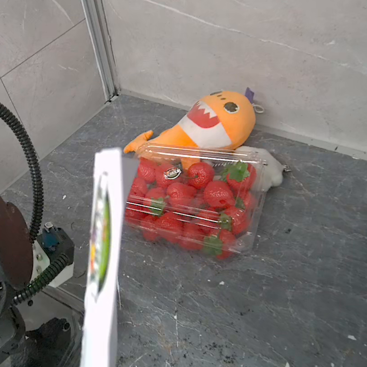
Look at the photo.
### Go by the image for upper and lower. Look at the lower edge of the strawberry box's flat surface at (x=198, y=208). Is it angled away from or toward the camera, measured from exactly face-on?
Toward the camera

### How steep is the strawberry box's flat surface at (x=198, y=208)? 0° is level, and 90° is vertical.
6°

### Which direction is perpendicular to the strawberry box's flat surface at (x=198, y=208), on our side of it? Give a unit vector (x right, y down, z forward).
[-0.02, -0.64, -0.76]

